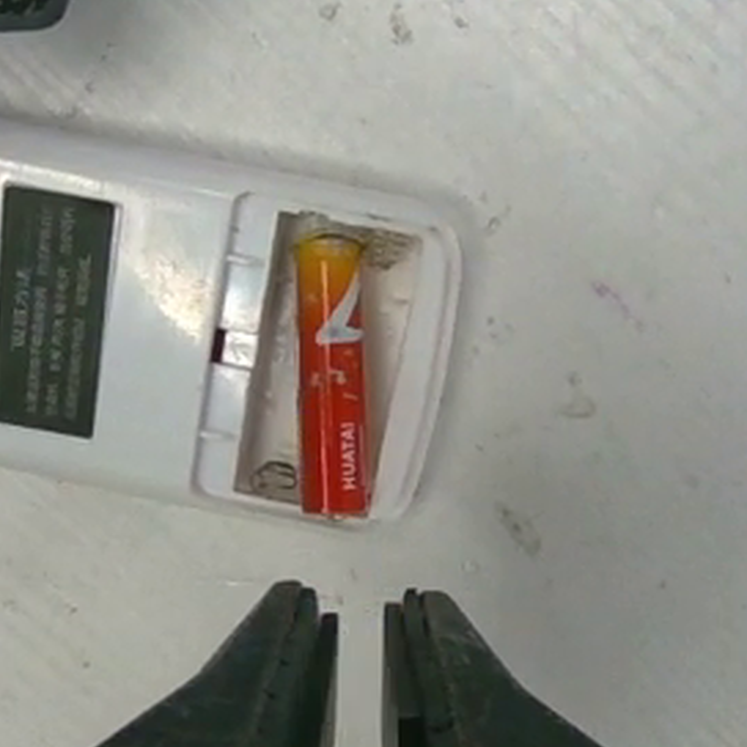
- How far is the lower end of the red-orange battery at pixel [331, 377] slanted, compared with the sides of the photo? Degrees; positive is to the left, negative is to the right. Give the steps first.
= Ends: lower [334, 518]; upper [328, 234]
Result: -1
